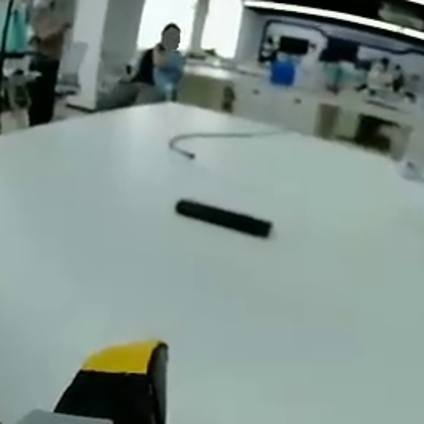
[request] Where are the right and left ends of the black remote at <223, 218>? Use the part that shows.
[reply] <270, 231> and <176, 204>
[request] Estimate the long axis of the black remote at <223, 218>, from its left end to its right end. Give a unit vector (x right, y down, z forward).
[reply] (0.92, 0.25, -0.31)
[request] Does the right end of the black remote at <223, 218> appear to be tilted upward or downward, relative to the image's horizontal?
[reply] down
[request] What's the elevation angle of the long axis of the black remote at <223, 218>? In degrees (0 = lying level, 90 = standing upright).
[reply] 0 degrees
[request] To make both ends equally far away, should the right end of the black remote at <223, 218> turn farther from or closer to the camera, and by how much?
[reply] turn it farther from the camera by 16 degrees
